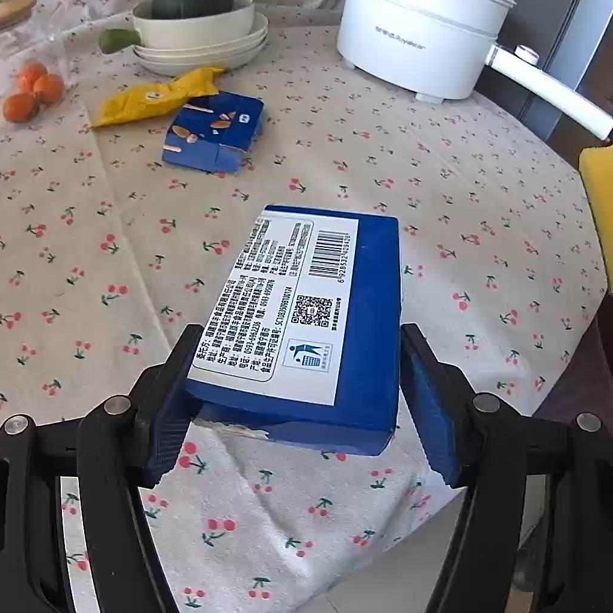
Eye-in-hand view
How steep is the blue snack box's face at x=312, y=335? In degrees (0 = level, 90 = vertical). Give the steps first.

Normal (right, down, forward): x=0.01, y=-0.58, z=-0.81
Up: x=0.17, y=-0.48, z=-0.86
Result: 11 deg

